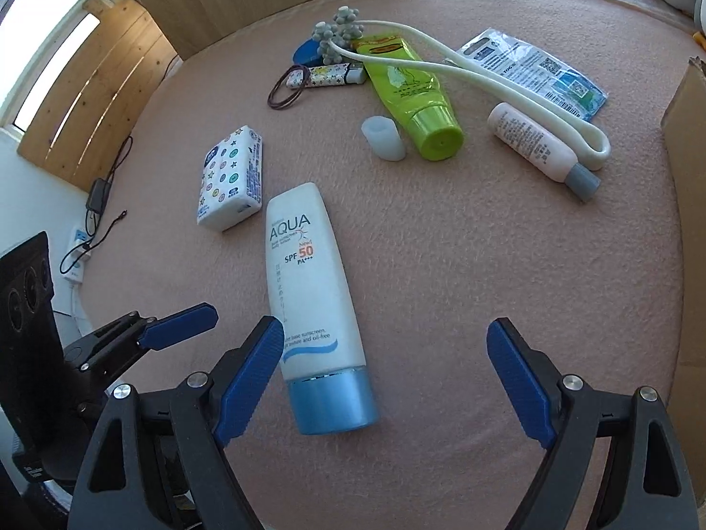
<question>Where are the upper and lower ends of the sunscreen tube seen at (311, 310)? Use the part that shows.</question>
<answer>(293, 184) and (341, 432)</answer>
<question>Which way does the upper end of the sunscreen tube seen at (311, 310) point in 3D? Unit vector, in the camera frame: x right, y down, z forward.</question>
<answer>(-0.22, -0.89, 0.39)</answer>
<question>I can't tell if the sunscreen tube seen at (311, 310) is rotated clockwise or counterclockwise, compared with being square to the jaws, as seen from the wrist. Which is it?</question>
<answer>CCW</answer>
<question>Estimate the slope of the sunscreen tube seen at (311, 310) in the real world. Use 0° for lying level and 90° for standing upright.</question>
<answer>3°</answer>
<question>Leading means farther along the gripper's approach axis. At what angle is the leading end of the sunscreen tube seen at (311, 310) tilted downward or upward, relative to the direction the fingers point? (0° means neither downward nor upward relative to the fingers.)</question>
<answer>up by 48°</answer>
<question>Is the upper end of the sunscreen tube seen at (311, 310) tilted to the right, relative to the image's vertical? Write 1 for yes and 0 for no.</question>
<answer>0</answer>
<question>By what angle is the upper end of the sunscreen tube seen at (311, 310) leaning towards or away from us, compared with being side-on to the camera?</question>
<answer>away by 20°</answer>
